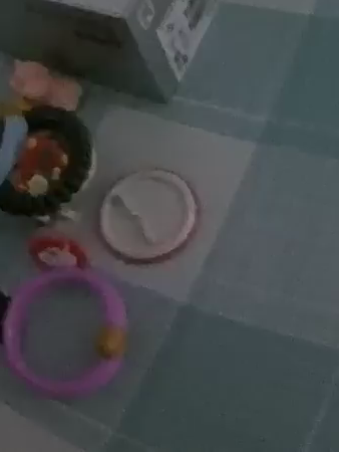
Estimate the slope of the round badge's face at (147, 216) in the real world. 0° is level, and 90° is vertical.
0 deg
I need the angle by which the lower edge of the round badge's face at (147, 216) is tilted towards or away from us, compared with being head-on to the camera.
Towards by 22 deg
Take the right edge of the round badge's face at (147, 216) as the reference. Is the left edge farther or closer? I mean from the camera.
Farther
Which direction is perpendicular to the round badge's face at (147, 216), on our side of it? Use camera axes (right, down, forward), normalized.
(-0.28, -0.34, -0.89)
